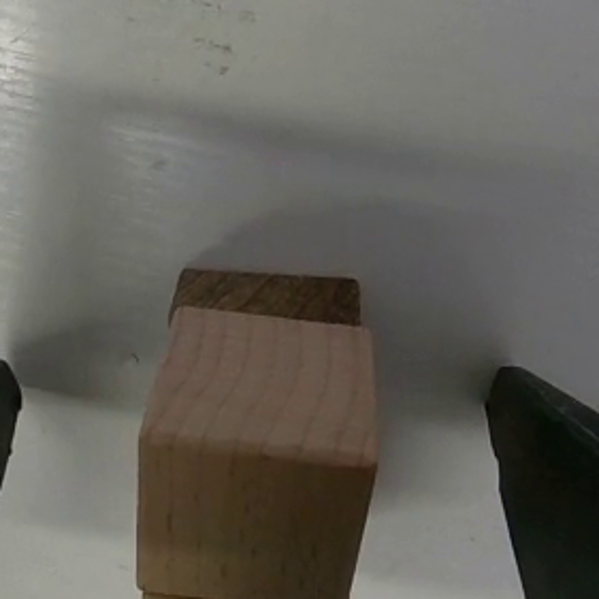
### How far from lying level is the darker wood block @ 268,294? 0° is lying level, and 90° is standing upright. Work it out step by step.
Ends: left 173,285; right 362,304
Axis, right to left (right, down, forward): x=-0.99, y=-0.10, z=0.06
Up: x=-0.04, y=0.54, z=-0.84
Result: 4 degrees

